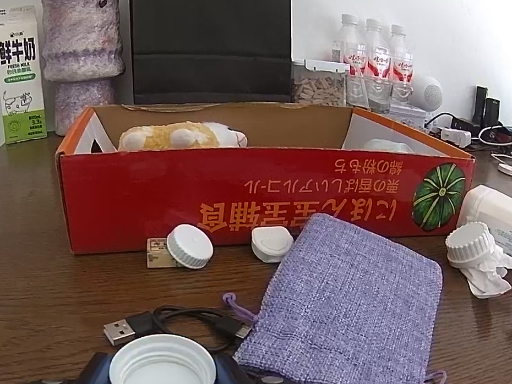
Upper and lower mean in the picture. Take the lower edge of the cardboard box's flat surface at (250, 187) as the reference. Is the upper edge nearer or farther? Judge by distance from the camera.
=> Nearer
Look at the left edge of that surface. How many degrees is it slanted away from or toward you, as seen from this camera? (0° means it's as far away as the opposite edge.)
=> Toward by 17°
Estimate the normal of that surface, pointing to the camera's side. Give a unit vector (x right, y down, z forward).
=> [0.28, 0.38, -0.88]
